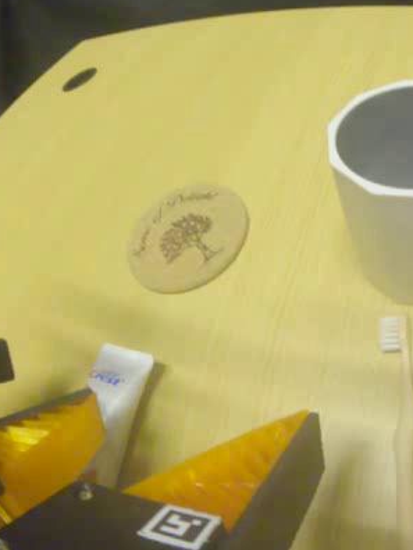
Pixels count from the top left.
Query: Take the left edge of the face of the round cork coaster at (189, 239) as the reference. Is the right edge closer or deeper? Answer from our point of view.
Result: Closer
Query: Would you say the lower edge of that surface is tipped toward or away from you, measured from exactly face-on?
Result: Toward
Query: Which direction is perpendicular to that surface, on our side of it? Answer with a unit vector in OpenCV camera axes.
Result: [-0.43, -0.46, -0.78]
